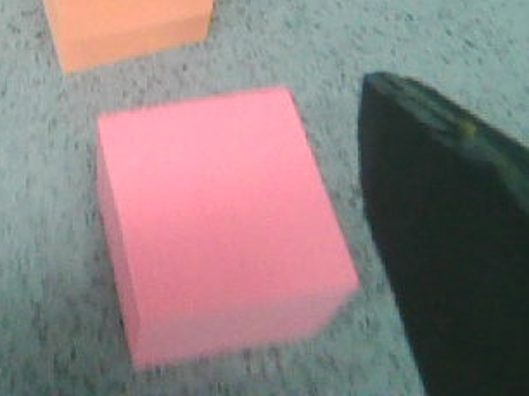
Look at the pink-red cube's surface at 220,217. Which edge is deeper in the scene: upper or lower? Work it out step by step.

Normal (right, down, forward): x=0.15, y=-0.34, z=-0.93
Result: the upper edge

